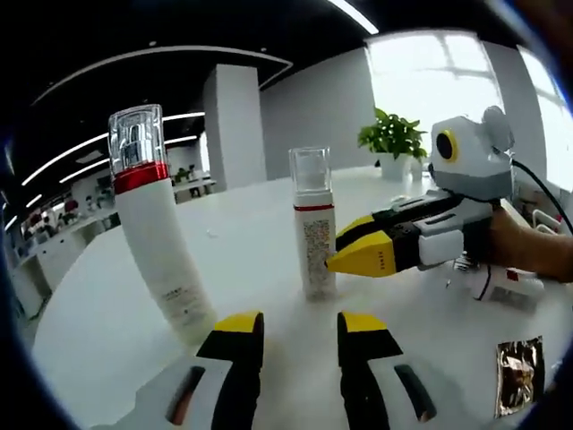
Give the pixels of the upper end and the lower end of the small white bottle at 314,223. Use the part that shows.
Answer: 308,147 and 317,300
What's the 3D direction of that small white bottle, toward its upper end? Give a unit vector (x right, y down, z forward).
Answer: (-0.10, -0.96, -0.26)
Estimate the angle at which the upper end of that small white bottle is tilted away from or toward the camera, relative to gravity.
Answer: 2 degrees away
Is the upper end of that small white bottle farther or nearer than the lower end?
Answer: nearer
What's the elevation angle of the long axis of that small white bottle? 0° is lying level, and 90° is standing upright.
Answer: 88 degrees
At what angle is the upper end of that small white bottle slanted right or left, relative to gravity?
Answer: 1 degree right
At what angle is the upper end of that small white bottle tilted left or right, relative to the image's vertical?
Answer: 3 degrees left
